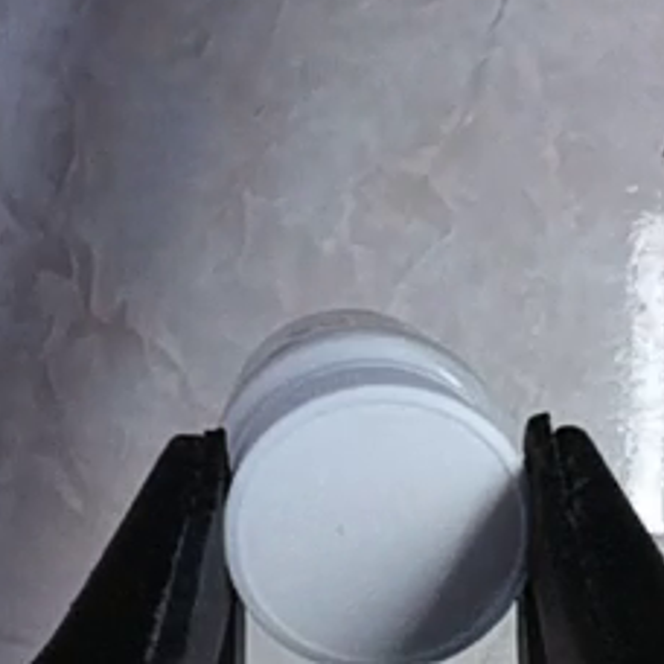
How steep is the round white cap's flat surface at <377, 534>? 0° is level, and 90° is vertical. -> 18°
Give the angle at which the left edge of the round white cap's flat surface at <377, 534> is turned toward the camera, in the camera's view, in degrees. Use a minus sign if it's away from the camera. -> 6
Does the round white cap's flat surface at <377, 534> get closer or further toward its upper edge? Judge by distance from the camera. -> closer
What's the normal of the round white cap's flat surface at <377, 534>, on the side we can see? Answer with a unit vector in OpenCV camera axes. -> (0.06, 0.09, -0.99)
